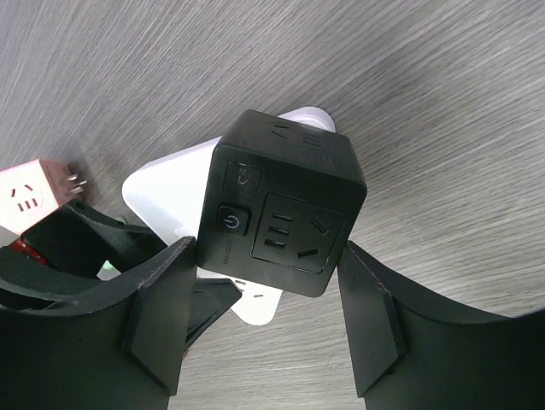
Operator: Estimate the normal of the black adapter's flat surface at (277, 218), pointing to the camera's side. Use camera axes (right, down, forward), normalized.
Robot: [-0.11, 0.44, -0.89]
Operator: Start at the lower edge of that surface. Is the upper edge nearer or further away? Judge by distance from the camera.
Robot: Nearer.
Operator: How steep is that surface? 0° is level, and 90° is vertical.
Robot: 24°.
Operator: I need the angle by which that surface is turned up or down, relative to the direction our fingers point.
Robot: 24° up.
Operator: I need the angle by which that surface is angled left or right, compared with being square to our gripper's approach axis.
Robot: 7° left.
